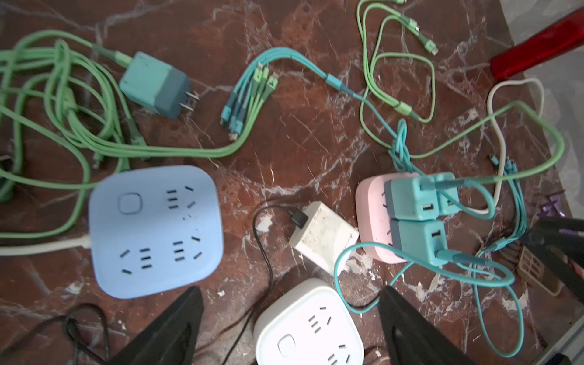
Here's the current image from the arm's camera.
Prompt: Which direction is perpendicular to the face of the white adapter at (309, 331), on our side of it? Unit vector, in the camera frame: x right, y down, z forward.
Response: x=0.28, y=-0.12, z=-0.95

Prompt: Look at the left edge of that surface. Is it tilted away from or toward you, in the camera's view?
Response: Toward.

